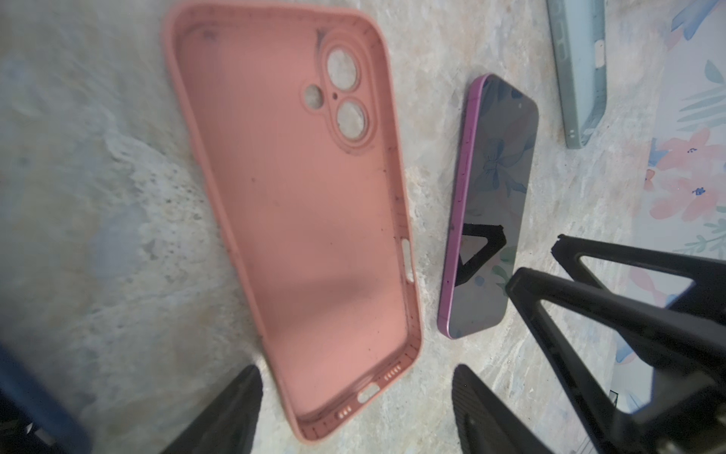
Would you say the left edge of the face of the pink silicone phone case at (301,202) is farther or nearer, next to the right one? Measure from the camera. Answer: Nearer.
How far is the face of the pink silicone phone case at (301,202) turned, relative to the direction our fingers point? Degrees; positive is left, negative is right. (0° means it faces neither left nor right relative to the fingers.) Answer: -34
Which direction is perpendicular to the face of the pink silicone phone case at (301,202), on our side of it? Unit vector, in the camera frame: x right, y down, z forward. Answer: (0.57, 0.11, -0.81)
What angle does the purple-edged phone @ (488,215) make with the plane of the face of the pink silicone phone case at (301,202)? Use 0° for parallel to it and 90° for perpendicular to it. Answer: 2°.
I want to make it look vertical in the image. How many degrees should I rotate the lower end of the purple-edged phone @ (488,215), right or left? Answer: Turn it 9° right.
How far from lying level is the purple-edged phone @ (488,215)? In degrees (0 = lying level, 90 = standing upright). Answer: 2°.
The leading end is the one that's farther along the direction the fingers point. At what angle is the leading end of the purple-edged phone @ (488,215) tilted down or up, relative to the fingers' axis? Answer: 71° up.
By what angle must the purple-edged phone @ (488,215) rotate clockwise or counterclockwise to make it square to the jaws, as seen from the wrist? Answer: Turn it 6° counterclockwise.
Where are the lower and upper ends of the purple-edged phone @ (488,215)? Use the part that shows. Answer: (467,343) and (511,71)
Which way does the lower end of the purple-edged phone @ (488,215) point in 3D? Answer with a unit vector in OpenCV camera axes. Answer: (-0.11, 0.99, 0.11)
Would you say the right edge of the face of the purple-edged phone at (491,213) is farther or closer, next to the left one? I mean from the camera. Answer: Farther.
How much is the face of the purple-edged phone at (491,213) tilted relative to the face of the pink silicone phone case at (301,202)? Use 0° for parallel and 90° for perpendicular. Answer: 2°.
